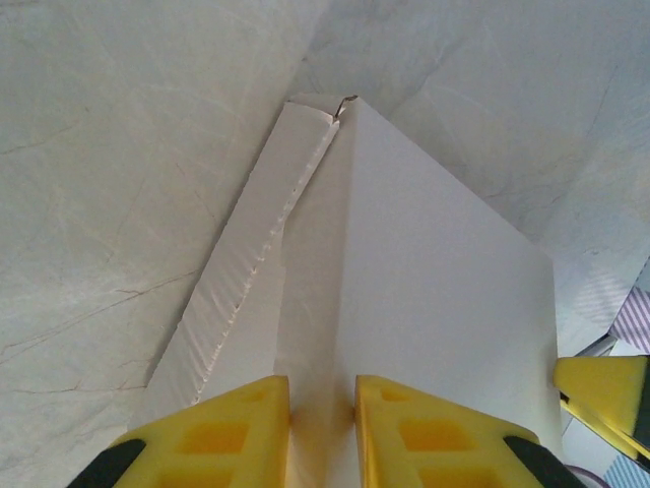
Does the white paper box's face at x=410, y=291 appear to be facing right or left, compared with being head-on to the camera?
Right.
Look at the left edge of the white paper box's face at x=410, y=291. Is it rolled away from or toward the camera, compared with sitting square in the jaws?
Toward the camera.
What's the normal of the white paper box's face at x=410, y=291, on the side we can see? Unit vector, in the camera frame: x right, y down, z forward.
x=0.71, y=-0.08, z=-0.70
